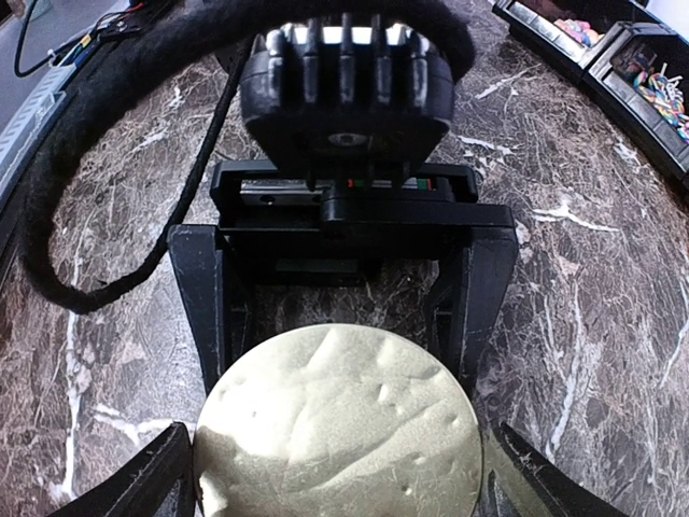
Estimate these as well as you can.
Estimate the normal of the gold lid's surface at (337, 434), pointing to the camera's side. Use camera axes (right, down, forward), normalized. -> (0.00, -0.48, -0.87)
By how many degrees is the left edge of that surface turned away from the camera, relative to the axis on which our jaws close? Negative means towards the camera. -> 1
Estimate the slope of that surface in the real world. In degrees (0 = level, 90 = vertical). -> 2 degrees
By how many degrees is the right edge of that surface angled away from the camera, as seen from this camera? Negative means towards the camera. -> -1
